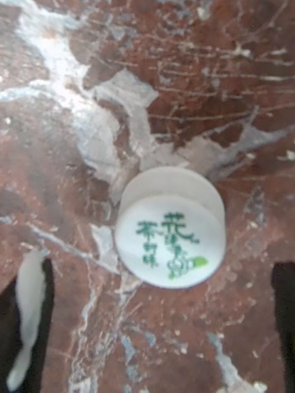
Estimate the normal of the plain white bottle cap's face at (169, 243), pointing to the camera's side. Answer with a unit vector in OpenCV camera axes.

[-0.12, 0.62, -0.78]

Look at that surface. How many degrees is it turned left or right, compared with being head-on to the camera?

6 degrees left

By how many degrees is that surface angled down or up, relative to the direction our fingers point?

6 degrees up

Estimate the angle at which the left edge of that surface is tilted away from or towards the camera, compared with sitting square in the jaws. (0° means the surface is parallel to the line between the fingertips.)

5 degrees away

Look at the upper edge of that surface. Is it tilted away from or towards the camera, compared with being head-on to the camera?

towards

